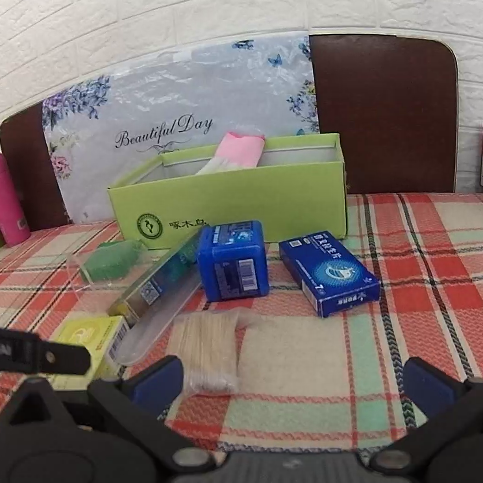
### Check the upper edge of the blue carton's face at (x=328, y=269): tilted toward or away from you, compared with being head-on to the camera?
Away.

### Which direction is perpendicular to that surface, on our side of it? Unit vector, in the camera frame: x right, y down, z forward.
[-0.16, -0.88, -0.45]

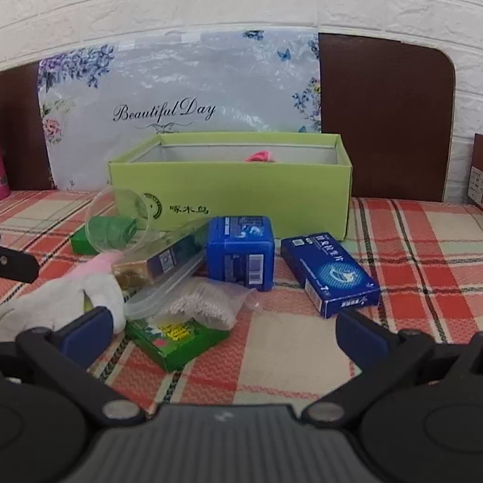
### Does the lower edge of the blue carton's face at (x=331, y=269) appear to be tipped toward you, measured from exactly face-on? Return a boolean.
True

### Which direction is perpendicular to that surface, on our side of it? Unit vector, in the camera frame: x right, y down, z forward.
[-0.03, -0.87, -0.50]

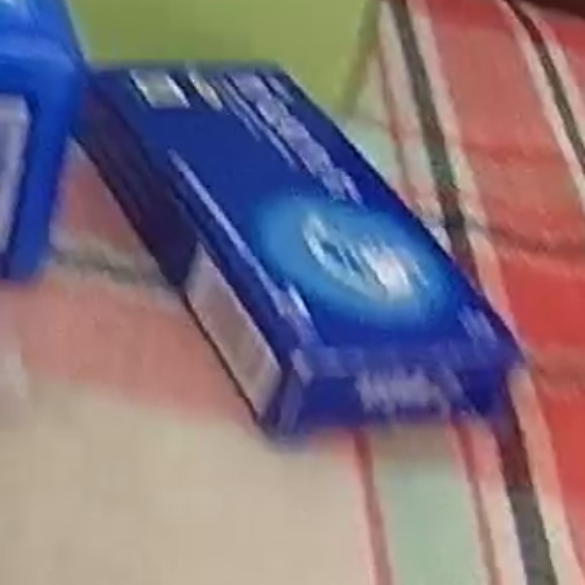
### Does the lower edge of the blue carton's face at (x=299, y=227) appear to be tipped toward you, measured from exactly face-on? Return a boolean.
True

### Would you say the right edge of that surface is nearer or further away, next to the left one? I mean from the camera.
Further away.

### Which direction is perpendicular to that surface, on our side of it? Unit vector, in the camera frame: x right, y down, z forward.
[0.28, -0.80, -0.54]

